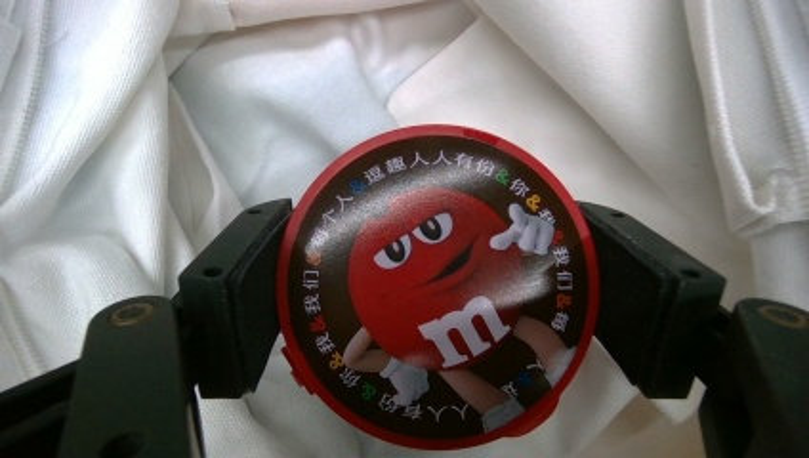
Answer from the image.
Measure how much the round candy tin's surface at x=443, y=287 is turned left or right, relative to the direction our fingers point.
0 degrees

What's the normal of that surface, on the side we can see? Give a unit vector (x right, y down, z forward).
(0.01, -0.07, -1.00)

